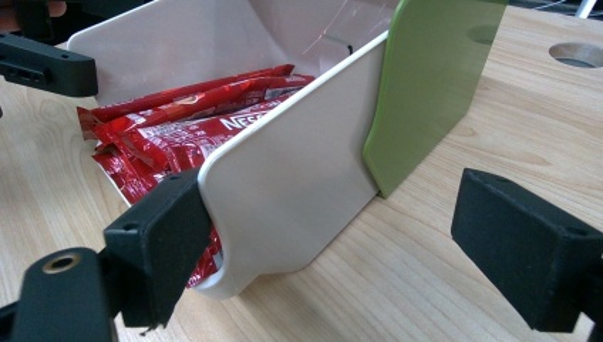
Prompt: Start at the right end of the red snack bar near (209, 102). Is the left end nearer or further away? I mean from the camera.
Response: nearer

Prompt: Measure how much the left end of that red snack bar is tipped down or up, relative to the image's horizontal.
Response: 14° down

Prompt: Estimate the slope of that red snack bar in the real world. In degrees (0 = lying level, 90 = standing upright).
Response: 14°

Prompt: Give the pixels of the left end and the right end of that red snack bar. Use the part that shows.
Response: (90, 133) and (313, 76)

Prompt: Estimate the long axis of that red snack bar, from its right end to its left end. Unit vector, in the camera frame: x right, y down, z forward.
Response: [-0.77, 0.35, -0.54]

